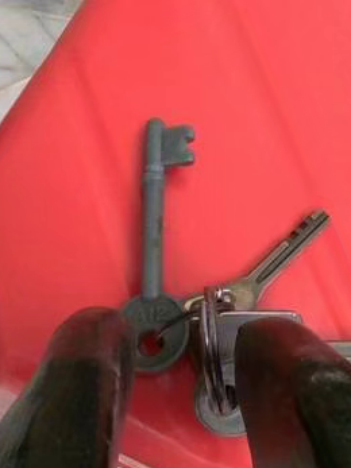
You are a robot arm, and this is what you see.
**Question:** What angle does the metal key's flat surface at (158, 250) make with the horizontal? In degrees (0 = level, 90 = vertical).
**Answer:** 4°

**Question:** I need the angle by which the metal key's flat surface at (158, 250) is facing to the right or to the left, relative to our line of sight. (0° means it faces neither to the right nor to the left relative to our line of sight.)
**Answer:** Right by 1°

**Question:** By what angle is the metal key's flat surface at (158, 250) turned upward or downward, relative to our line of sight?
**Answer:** Up by 24°

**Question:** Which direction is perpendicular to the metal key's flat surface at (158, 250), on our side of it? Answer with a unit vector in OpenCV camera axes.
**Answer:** [0.04, -0.43, -0.90]

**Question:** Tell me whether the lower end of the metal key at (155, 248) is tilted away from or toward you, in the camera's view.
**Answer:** Toward

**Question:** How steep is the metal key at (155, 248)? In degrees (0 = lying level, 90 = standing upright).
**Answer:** 1°

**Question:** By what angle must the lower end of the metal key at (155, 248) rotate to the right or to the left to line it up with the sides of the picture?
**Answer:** Turn it right by 1°

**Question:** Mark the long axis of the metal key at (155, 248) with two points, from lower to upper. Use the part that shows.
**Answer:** (152, 371) and (157, 119)

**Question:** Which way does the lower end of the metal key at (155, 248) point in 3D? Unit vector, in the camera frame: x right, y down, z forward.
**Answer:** [0.00, 0.91, -0.42]

